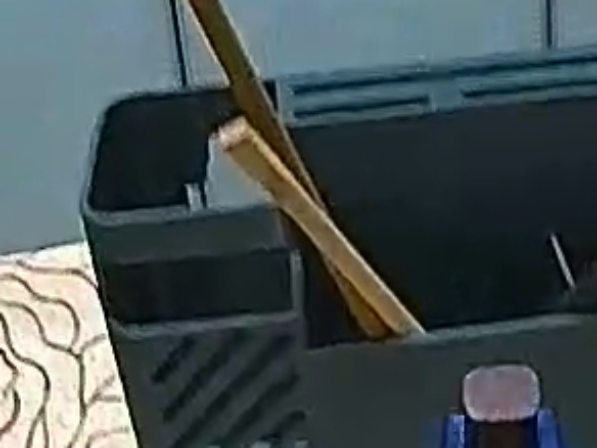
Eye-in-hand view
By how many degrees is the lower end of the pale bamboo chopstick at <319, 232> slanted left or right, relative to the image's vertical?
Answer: 39 deg right.
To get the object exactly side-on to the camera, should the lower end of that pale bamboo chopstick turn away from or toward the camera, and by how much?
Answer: Turn it 39 deg toward the camera.
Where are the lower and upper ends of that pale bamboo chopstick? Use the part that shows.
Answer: <410, 342> and <230, 121>
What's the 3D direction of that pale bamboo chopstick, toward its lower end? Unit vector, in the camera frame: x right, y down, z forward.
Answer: [0.50, 0.61, 0.61]
